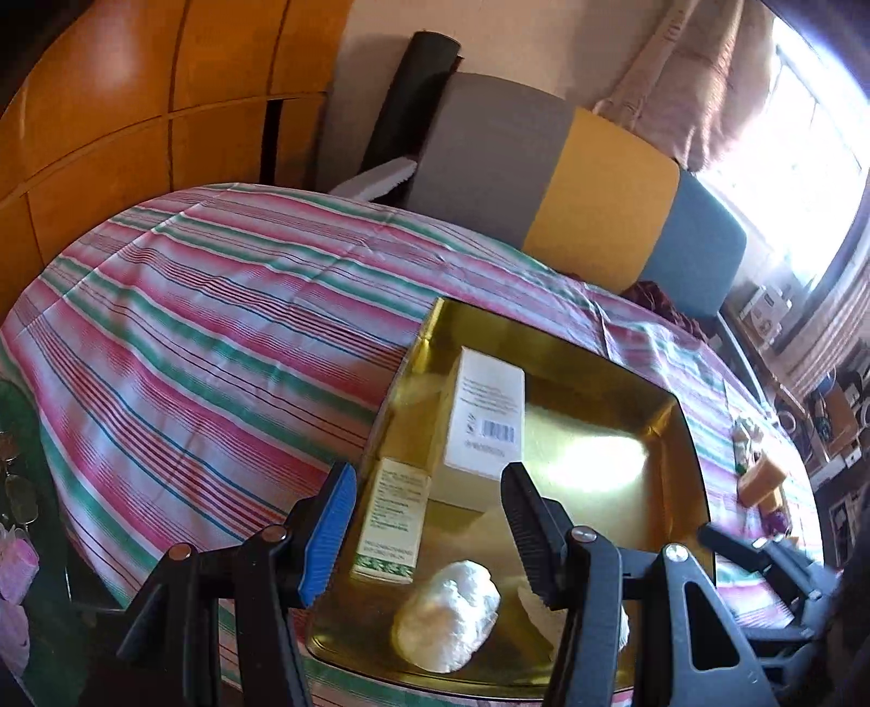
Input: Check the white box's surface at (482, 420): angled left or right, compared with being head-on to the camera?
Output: right
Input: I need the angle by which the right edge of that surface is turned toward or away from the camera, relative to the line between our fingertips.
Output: 14° away from the camera
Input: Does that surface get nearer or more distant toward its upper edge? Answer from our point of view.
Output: more distant
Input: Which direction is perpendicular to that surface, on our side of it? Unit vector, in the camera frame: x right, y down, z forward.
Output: [0.27, -0.67, -0.69]
